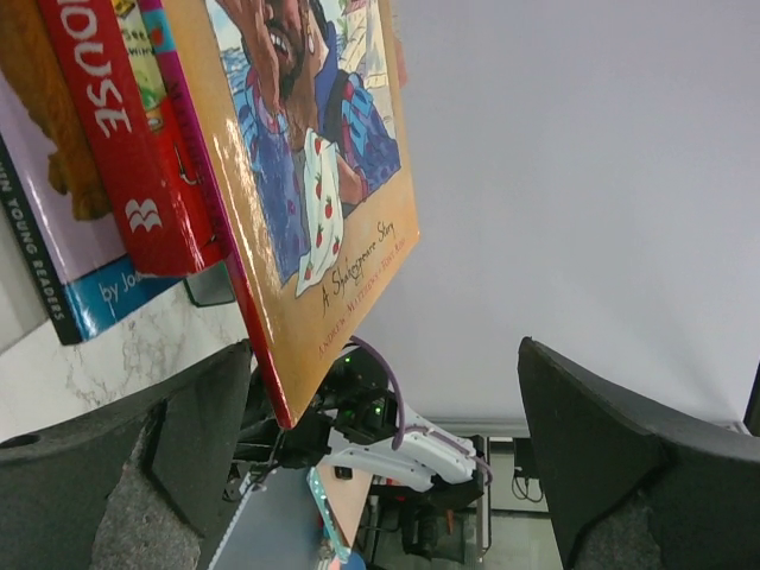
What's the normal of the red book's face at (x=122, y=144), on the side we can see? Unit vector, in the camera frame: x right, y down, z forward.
(-0.16, 0.41, -0.90)
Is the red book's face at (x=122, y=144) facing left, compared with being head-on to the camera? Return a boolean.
true
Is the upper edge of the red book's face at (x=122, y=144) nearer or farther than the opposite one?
nearer
